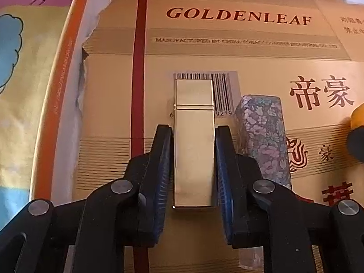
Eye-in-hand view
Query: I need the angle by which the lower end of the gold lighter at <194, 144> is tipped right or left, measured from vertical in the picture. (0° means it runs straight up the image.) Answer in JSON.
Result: {"direction": "none", "degrees": 0}
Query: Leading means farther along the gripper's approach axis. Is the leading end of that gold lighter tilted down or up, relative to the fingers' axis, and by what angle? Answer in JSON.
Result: {"direction": "up", "degrees": 41}
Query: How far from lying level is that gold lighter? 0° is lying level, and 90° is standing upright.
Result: 6 deg
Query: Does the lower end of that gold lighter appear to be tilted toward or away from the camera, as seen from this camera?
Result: toward
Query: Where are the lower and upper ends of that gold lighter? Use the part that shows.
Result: <194, 208> and <194, 79>
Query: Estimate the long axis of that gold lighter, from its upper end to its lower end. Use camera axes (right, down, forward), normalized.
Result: [-0.02, 0.95, -0.31]
